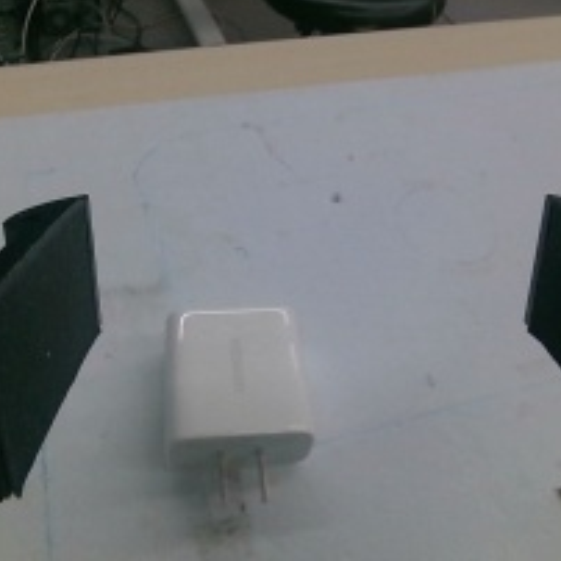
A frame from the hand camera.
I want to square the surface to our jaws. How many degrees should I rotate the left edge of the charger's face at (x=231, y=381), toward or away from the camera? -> turn it 5 deg away from the camera
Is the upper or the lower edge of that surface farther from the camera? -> the upper edge
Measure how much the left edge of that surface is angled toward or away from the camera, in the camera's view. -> 3 deg toward the camera
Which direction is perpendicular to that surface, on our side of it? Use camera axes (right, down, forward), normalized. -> (0.11, -0.64, -0.76)
